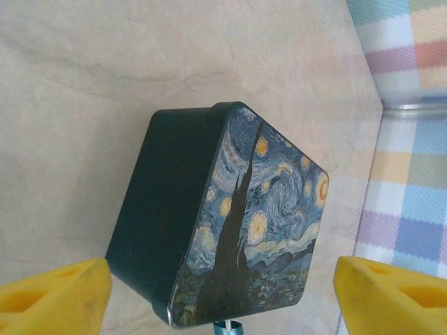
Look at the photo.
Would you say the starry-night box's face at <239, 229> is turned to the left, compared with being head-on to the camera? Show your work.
Normal (right, down, forward): (0.75, 0.12, -0.65)
Result: nope

